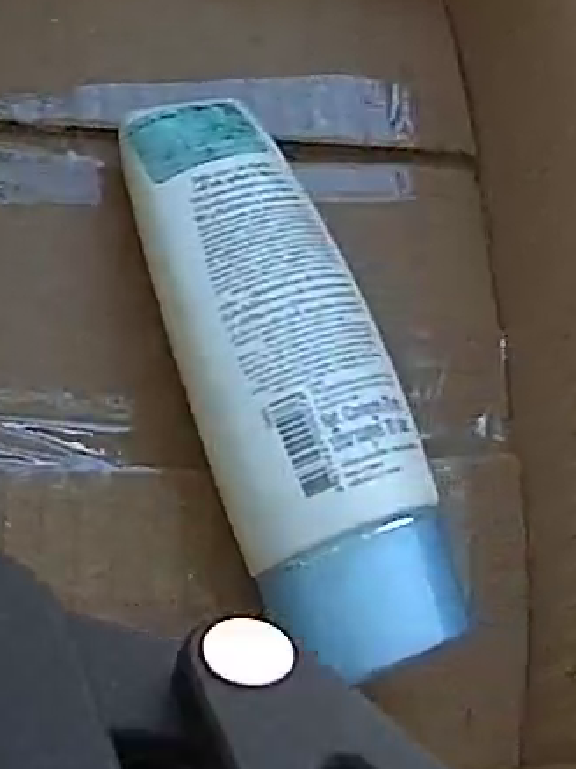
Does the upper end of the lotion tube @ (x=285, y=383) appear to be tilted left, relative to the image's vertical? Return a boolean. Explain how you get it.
Ends: upper (x=171, y=92); lower (x=374, y=678)
Result: true
